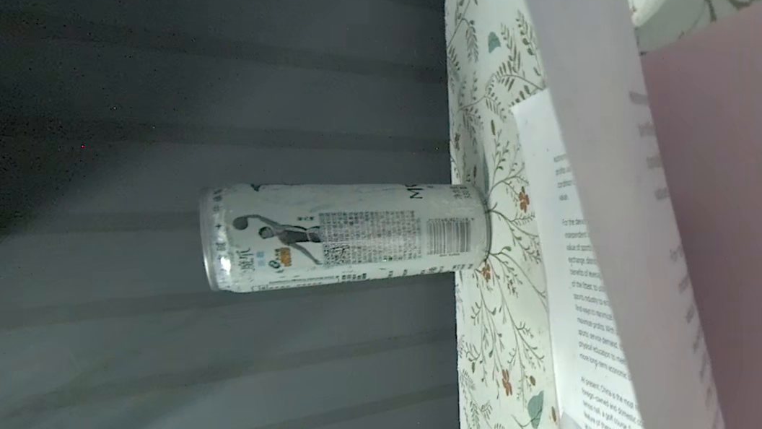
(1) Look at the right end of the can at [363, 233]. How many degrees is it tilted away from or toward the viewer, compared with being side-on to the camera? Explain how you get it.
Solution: Ends: right [488, 228]; left [201, 240]
Axis, left to right (right, down, forward): x=0.99, y=-0.05, z=0.14
Result: 6° away from the viewer
